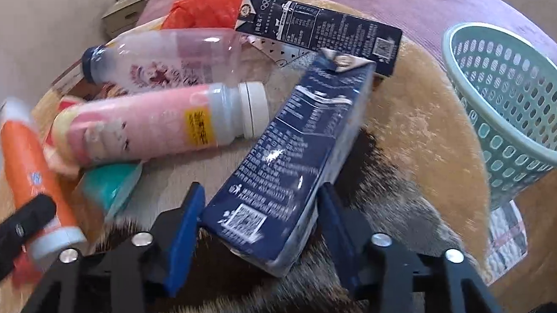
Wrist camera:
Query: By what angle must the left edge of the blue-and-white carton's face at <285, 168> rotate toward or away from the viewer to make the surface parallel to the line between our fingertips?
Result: turn it toward the viewer by 4°
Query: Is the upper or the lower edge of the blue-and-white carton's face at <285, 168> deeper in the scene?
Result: upper
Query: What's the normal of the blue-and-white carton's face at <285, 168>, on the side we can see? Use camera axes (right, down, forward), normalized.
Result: x=-0.03, y=-0.51, z=-0.86
